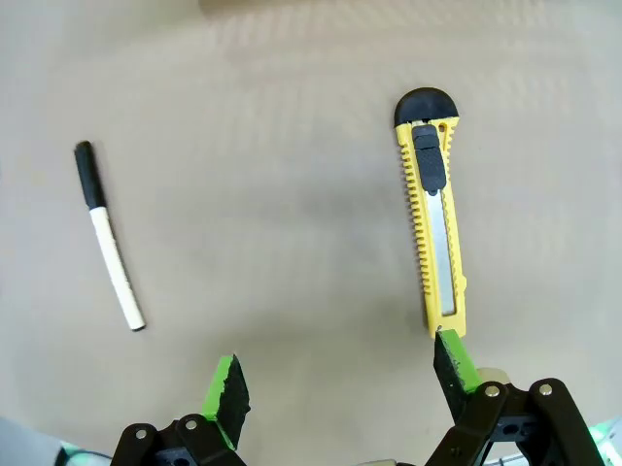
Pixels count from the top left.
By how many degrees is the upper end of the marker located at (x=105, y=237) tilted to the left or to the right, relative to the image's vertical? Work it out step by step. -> Ends: upper (x=82, y=141); lower (x=138, y=330)
Result: 17 deg left
